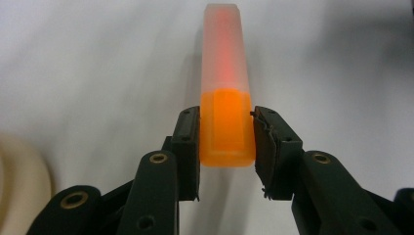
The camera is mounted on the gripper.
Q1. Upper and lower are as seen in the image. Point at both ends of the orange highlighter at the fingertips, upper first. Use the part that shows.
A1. <219, 3> and <230, 166>

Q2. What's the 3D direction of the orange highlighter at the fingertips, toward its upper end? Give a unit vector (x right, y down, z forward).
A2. (-0.01, -0.87, 0.50)

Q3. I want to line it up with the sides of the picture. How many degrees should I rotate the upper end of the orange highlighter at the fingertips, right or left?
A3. turn it right by 4°

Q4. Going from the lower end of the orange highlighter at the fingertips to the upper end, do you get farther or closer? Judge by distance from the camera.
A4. farther

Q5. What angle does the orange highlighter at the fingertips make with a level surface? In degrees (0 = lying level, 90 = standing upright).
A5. 5°

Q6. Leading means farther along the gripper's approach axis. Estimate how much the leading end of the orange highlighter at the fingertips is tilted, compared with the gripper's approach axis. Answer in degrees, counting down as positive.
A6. -43

